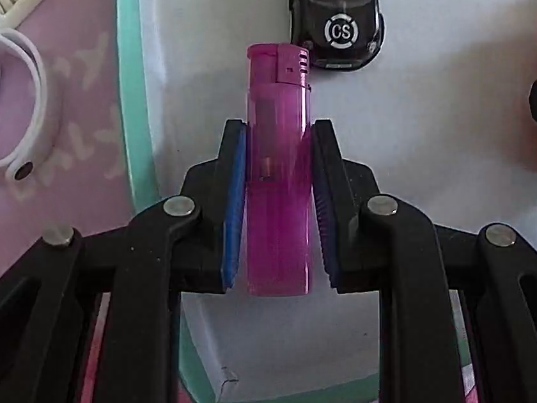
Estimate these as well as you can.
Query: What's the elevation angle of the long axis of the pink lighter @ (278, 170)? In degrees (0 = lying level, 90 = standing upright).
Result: 7°
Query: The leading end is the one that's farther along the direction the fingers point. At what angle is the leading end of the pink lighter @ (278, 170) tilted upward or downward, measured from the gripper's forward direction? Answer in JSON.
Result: {"direction": "up", "degrees": 57}
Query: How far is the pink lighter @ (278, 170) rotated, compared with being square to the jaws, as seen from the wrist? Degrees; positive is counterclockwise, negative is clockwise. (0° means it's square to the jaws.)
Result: -1
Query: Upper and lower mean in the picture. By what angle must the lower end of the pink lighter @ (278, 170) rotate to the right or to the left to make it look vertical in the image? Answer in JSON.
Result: {"turn": "right", "degrees": 1}
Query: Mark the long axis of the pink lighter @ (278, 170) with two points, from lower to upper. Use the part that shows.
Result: (276, 296) and (279, 43)
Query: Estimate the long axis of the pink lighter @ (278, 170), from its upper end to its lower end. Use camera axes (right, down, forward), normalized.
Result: (-0.01, 0.99, 0.12)
